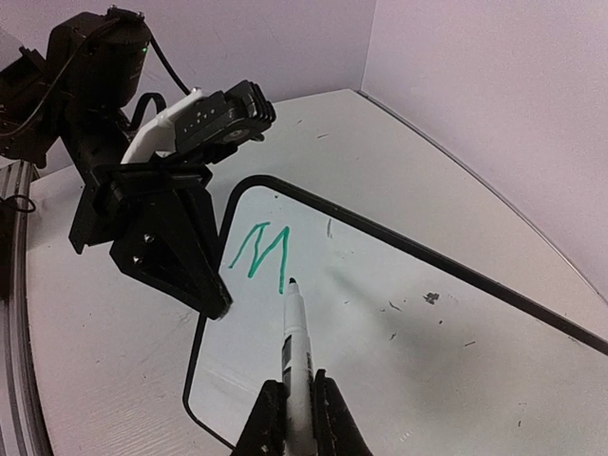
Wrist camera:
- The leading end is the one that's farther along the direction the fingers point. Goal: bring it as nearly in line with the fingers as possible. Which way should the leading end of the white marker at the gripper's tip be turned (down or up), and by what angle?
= turn it 4 deg up
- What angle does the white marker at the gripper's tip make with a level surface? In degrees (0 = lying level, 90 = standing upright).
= 25 deg
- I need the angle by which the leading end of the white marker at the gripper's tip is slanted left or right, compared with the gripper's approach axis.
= 1 deg left
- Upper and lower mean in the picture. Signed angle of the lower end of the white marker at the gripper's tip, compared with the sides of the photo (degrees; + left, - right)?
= -2
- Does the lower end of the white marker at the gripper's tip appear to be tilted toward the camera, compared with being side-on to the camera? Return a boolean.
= true
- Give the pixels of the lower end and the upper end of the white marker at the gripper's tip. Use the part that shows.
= column 300, row 455 and column 294, row 277
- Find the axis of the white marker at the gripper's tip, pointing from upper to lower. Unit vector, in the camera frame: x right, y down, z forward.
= x=0.05, y=0.38, z=-0.92
